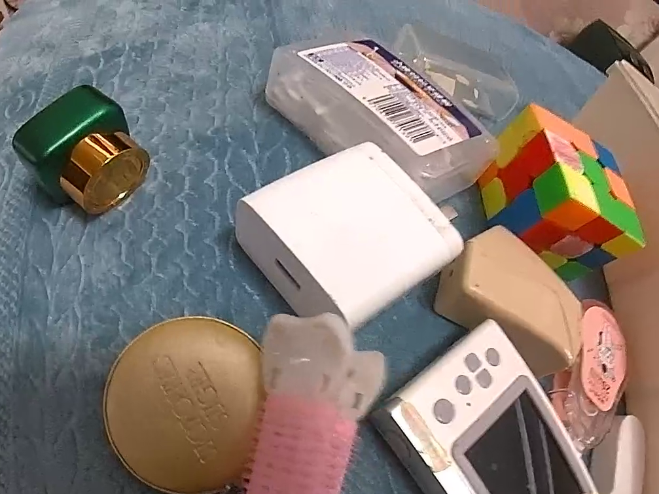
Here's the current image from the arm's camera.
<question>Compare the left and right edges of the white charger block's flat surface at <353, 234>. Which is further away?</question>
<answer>Right</answer>
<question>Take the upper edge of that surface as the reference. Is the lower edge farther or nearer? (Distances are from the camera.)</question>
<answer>Nearer</answer>
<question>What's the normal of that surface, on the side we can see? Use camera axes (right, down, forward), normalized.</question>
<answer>(0.24, -0.49, -0.84)</answer>
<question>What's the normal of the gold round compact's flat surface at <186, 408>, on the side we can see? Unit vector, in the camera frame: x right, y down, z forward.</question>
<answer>(0.24, -0.46, -0.86)</answer>
